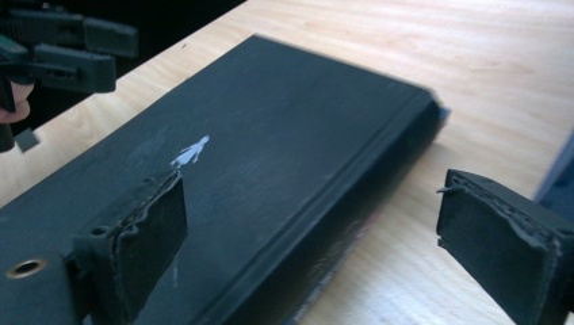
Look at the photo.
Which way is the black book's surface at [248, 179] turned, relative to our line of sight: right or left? left
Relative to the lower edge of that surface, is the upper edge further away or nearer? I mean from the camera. further away
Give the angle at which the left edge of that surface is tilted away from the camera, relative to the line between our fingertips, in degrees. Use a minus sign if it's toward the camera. 12
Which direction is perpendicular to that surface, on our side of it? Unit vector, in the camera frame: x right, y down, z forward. (-0.20, -0.62, -0.76)
